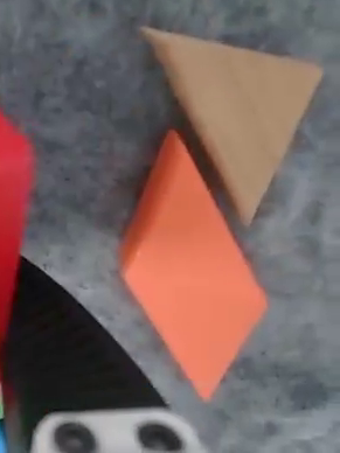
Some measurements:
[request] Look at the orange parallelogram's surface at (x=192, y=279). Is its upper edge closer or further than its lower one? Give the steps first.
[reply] Normal (right, down, forward): (0.31, 0.50, -0.81)
Result: closer
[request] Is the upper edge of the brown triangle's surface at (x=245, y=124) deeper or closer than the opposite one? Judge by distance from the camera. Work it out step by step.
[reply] Normal (right, down, forward): (0.19, 0.46, -0.87)
Result: closer
